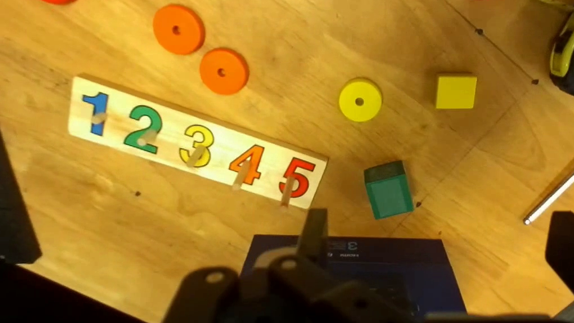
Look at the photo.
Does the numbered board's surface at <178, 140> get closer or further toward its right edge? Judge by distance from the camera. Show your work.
Normal (right, down, forward): [-0.17, 0.43, -0.89]
Result: Closer
